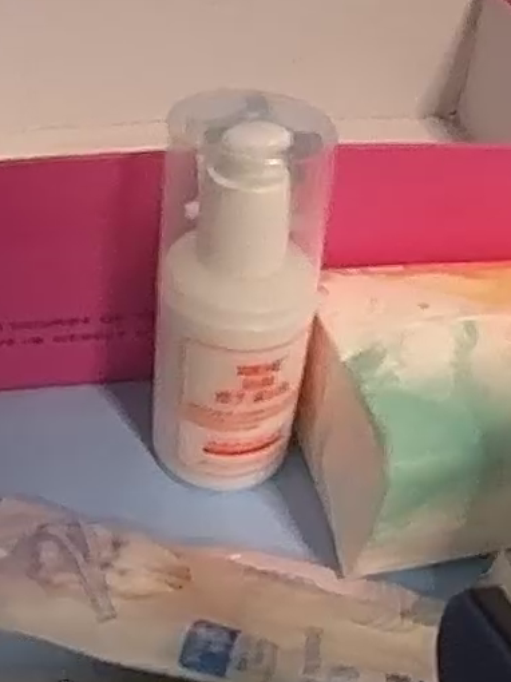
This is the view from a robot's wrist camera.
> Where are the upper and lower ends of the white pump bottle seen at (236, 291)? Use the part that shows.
(256, 92) and (211, 490)
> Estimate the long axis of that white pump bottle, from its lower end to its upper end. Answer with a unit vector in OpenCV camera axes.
(0.12, -0.87, -0.48)
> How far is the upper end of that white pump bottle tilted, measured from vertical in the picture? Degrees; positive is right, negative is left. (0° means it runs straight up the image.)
6
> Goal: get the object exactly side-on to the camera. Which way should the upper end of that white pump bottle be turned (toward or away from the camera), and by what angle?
turn it 27° away from the camera
